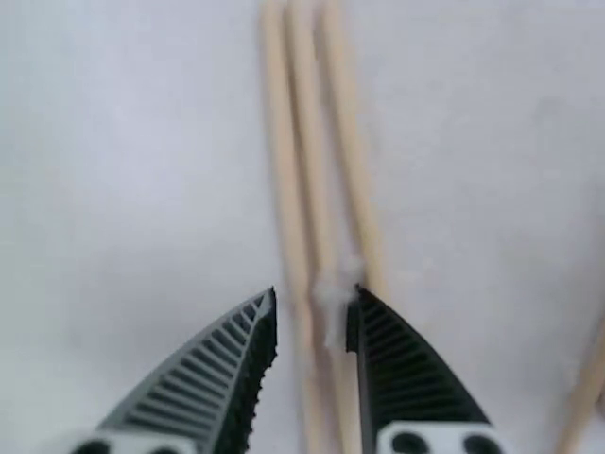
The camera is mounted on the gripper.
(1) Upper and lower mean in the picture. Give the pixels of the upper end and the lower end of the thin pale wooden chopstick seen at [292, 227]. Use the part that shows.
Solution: [267, 0] and [317, 453]
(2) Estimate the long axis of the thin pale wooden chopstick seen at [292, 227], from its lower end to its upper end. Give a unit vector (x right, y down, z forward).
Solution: [-0.10, -0.95, -0.28]
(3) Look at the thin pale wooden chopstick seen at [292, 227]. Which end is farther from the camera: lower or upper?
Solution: The lower end.
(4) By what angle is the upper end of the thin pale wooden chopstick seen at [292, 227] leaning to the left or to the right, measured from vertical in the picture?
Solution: 6 degrees to the left.
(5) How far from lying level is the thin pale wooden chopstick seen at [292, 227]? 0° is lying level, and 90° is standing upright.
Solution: 0 degrees.
